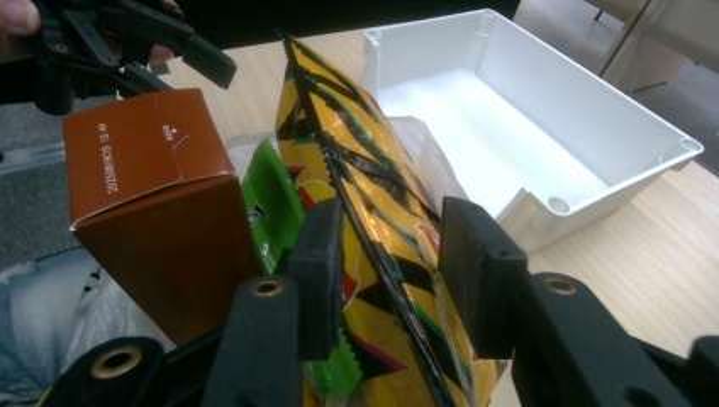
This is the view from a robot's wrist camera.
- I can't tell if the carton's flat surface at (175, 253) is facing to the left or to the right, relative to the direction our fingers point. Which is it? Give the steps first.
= Normal (right, down, forward): [0.49, 0.68, -0.54]
Fingers: [-0.01, -0.31, 0.95]
Result: To the right.
